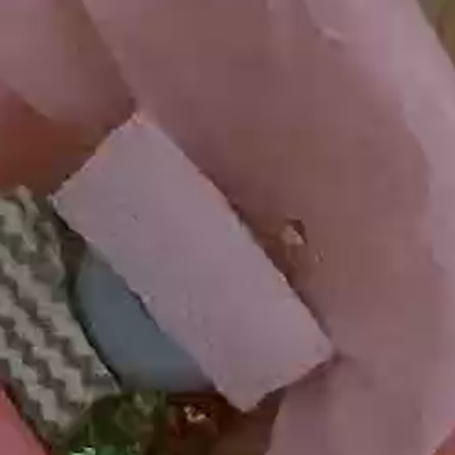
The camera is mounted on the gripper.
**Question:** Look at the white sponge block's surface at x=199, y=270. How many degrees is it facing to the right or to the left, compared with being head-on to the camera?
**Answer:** To the left by 30°

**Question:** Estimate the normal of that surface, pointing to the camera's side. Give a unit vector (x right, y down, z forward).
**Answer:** x=-0.44, y=0.33, z=-0.83

